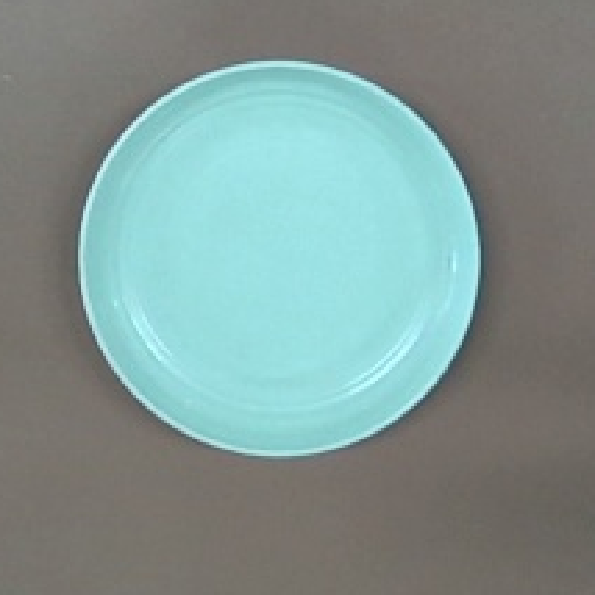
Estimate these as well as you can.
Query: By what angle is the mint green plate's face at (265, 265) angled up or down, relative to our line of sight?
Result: down by 10°
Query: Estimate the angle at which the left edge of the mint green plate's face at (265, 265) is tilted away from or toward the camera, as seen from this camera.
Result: away by 2°
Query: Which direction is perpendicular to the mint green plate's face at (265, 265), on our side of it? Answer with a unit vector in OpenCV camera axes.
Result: [0.00, 0.20, -0.98]
